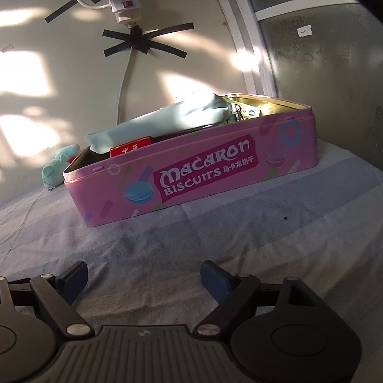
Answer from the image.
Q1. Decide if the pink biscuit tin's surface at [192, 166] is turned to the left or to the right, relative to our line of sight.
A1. to the right

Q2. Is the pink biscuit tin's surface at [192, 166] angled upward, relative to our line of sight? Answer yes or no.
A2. no

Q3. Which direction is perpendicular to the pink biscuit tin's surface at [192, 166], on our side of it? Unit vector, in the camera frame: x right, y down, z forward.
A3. x=0.16, y=0.45, z=-0.88

